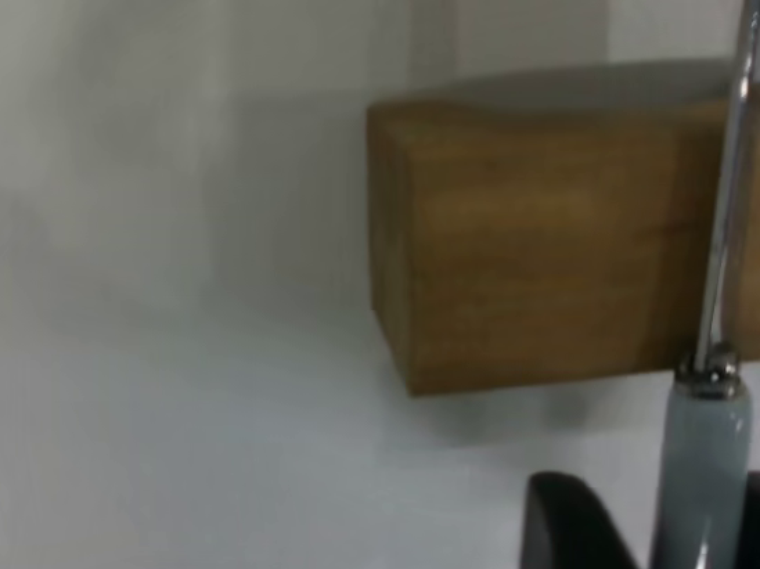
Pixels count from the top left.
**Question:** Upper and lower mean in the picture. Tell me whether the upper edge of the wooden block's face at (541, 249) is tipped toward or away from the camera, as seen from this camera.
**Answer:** Toward.

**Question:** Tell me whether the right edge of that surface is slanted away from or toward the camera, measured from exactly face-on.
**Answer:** Away.

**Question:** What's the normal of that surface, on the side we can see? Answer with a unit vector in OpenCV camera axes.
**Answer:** [0.18, 0.20, -0.96]

